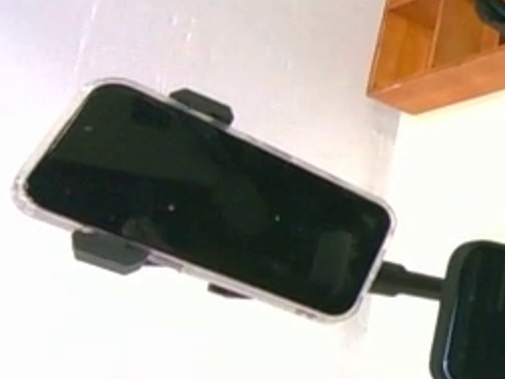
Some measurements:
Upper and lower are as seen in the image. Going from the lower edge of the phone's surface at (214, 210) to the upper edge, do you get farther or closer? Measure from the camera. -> Farther
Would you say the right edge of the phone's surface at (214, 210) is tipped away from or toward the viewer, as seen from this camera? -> Away from the viewer
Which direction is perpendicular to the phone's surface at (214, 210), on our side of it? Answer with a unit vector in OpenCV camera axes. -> (0.25, -0.20, -0.95)
